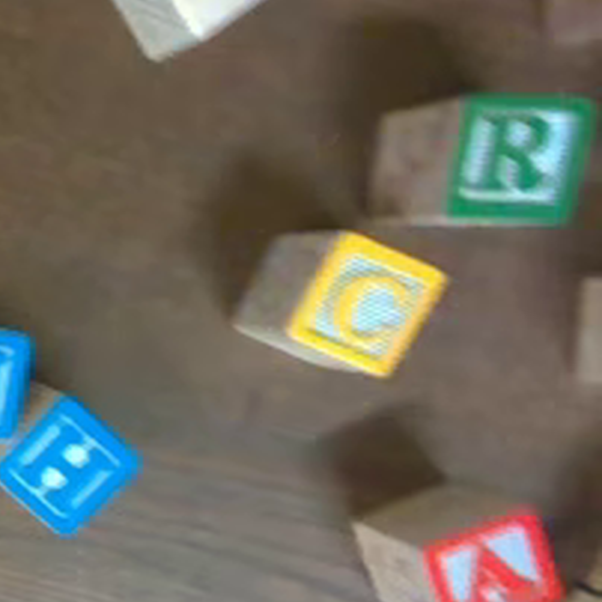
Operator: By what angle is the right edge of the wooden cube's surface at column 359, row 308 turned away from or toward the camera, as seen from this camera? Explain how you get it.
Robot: Normal (right, down, forward): x=0.47, y=0.08, z=-0.88
Result: away from the camera by 31 deg
